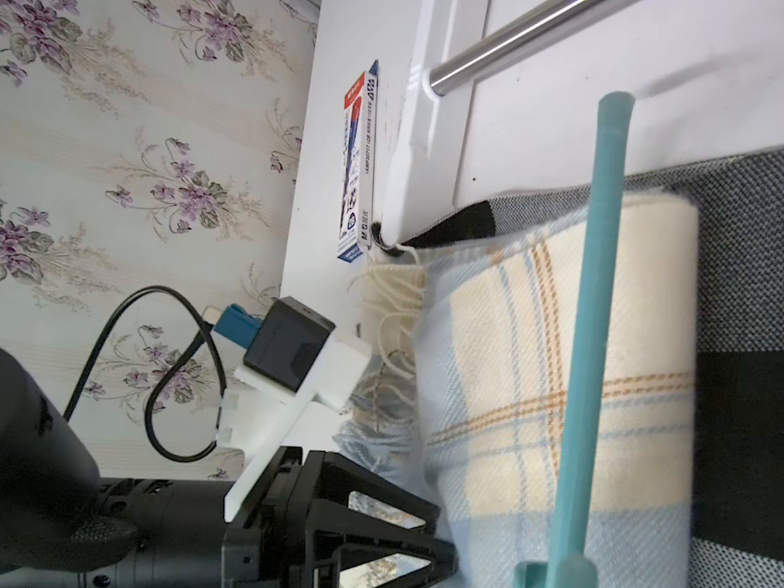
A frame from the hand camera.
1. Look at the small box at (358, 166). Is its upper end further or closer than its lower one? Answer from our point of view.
further
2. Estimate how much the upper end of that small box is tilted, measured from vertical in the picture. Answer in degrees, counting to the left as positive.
-3
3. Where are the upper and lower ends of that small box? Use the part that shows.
(363, 56) and (353, 262)
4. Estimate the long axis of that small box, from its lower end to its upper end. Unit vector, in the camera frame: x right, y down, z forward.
(0.06, -0.94, 0.35)
